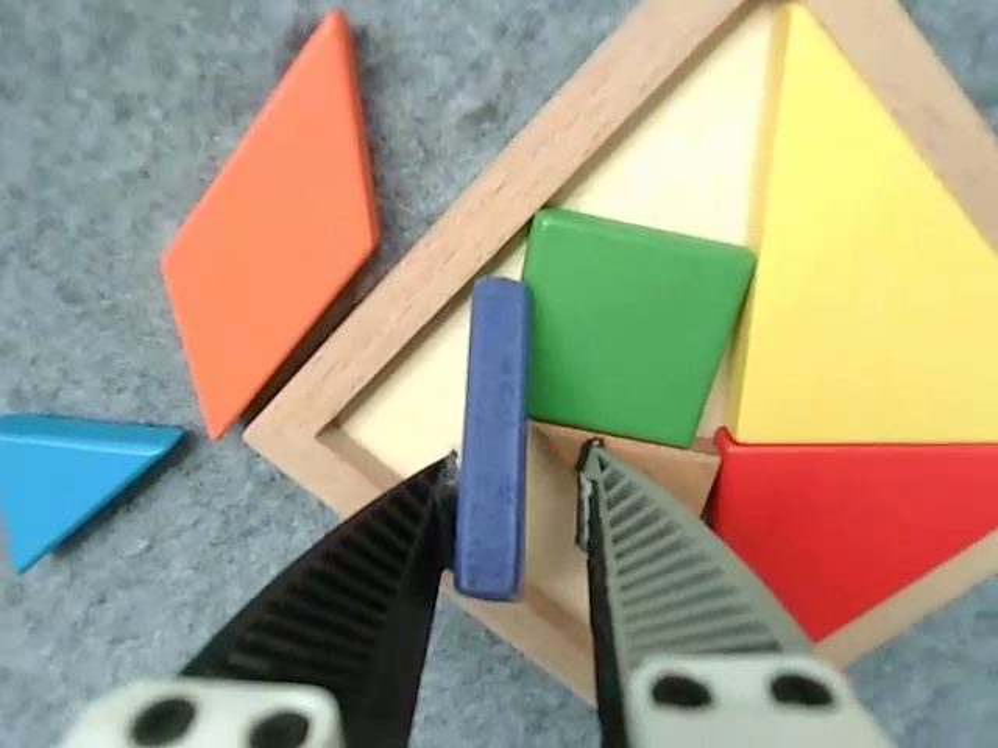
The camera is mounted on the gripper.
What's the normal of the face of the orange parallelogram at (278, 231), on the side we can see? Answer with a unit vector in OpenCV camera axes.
x=-0.03, y=0.39, z=-0.92
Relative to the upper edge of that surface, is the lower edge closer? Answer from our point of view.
No
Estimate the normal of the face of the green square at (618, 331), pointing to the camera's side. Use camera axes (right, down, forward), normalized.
x=-0.03, y=0.39, z=-0.92
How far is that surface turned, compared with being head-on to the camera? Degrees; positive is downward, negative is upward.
20
